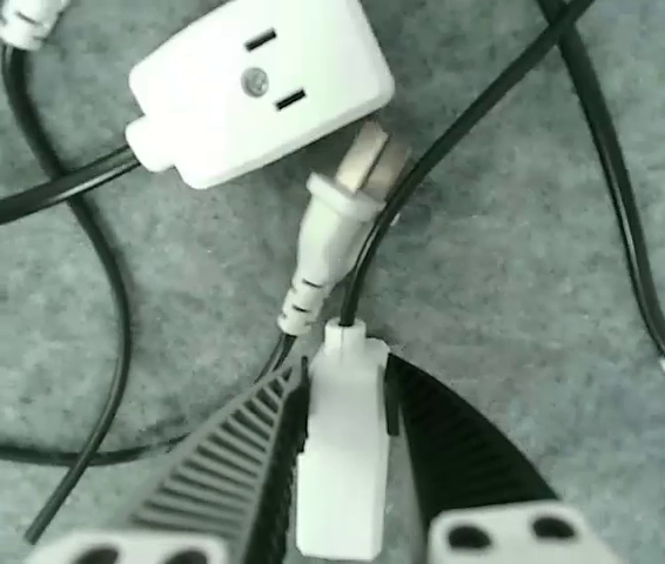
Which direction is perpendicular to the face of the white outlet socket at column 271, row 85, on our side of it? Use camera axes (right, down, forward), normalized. [-0.16, 0.36, -0.92]
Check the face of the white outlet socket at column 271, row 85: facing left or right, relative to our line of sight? Left.
